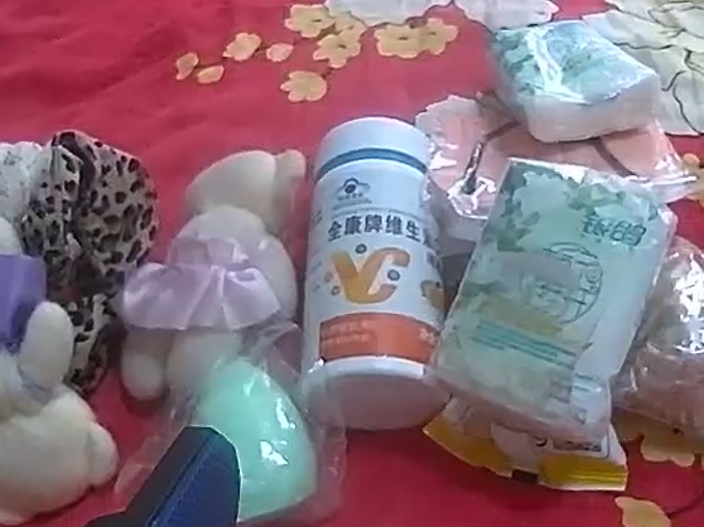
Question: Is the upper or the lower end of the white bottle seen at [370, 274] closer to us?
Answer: Lower.

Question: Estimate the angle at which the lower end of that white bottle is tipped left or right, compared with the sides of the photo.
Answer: 0°.

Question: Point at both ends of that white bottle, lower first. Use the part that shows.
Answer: [372, 430] and [371, 117]

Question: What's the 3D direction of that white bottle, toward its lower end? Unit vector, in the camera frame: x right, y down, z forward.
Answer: (-0.01, 0.84, -0.55)

